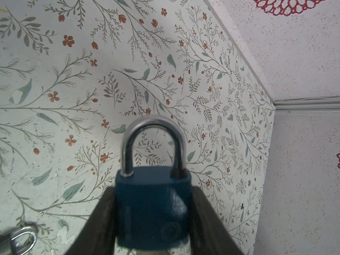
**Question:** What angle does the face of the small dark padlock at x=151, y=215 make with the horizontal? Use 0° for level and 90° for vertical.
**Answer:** 36 degrees

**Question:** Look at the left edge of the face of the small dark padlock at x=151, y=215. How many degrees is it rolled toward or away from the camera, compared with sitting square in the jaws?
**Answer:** 2 degrees toward

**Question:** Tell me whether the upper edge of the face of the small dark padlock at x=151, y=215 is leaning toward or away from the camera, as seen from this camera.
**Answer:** Toward

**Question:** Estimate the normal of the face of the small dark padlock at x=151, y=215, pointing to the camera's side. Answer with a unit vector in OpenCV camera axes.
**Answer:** x=0.14, y=0.31, z=-0.94

